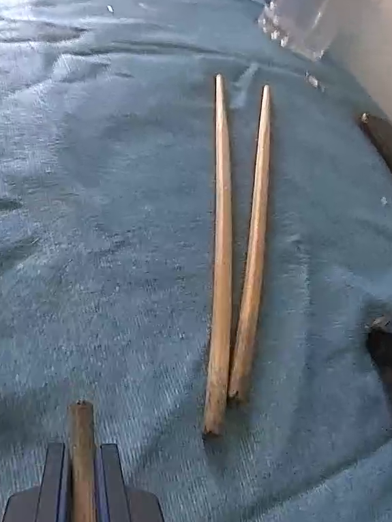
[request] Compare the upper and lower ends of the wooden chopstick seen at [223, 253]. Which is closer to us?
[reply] the lower end
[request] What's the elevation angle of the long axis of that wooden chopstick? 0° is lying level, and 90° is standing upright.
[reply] 0°
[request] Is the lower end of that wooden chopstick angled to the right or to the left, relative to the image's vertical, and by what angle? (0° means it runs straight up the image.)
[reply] 1° to the left
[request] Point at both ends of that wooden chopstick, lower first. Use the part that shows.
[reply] [210, 434] and [217, 74]
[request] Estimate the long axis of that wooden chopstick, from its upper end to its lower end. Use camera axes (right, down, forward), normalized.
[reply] (-0.06, 0.79, -0.61)
